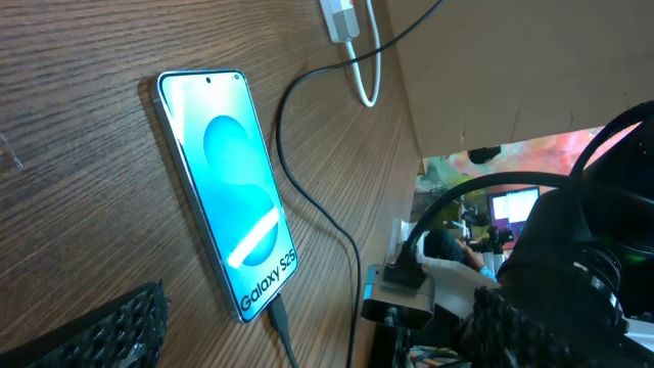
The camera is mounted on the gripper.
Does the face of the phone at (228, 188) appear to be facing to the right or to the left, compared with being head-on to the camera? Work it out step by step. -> Normal (right, down, forward): [0.89, -0.11, -0.45]
Result: To the right
